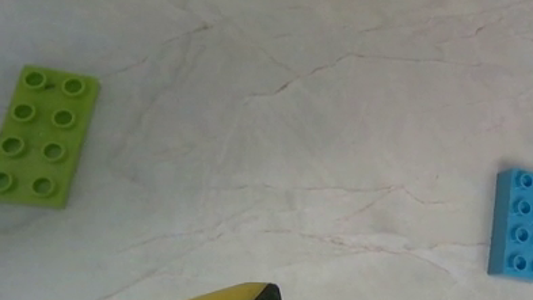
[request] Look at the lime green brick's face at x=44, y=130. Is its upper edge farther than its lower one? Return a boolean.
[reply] true
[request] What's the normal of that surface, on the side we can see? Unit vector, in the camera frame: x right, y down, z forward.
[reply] x=0.07, y=-0.20, z=-0.98
